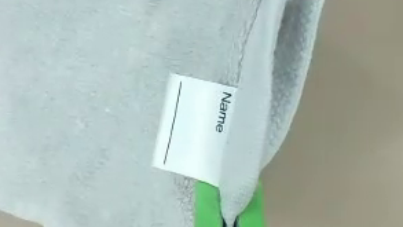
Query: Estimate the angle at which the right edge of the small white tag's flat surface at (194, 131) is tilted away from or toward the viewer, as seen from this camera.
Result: 27 degrees toward
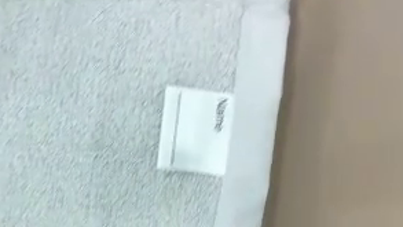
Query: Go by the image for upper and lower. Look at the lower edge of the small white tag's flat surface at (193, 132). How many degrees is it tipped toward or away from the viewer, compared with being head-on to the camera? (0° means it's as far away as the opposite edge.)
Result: 4 degrees away
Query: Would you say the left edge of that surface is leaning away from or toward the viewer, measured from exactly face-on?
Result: away
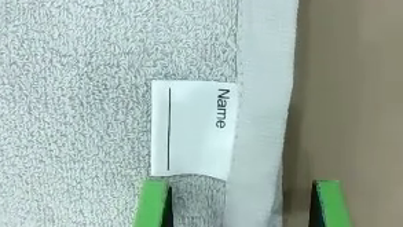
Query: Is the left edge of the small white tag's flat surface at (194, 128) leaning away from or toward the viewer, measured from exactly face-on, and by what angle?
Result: 8 degrees away
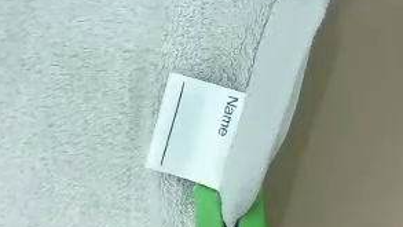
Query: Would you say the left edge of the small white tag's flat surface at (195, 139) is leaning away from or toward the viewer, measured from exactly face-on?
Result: away
